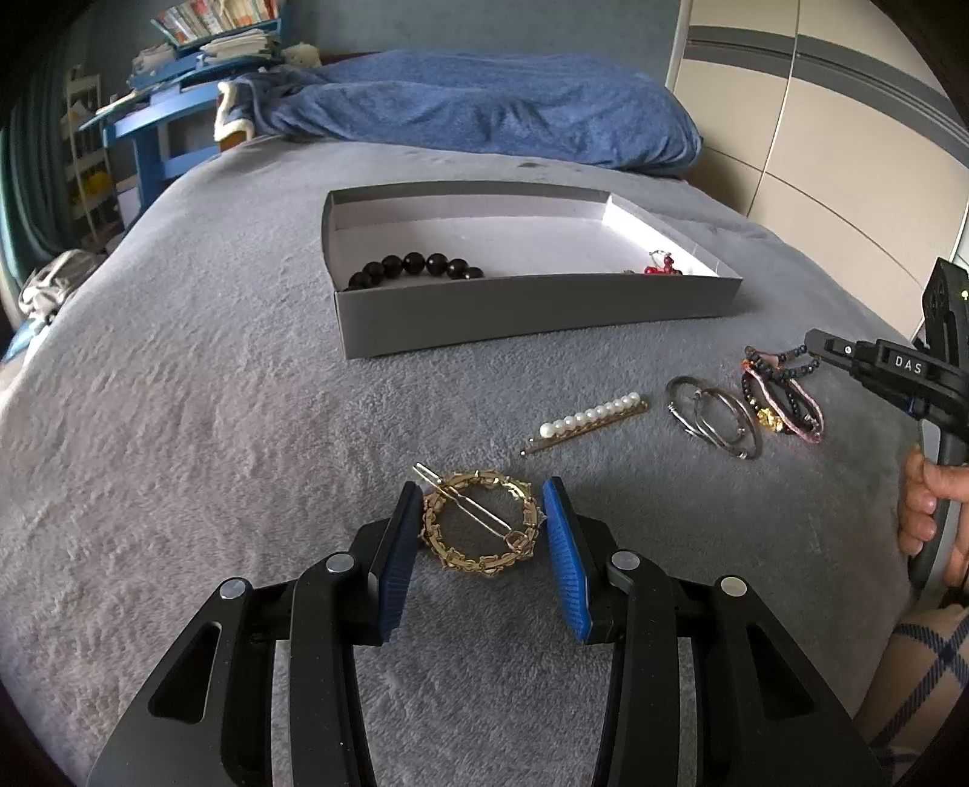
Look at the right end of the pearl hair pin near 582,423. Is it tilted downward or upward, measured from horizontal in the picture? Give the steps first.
Ends: right 645,398; left 518,447
Result: Up.
